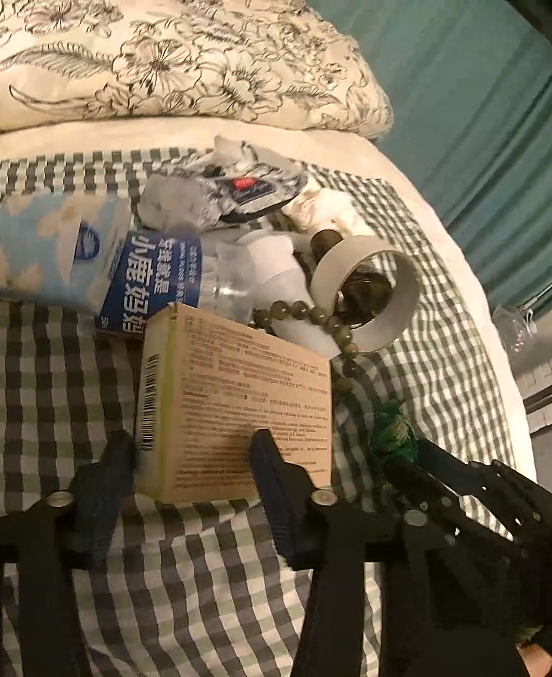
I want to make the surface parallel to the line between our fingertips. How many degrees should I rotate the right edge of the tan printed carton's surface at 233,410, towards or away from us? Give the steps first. Normal (right, down, forward): x=0.71, y=-0.22, z=-0.67
Line between the fingertips: x=0.96, y=0.02, z=0.28
Result: turn it 29° towards us
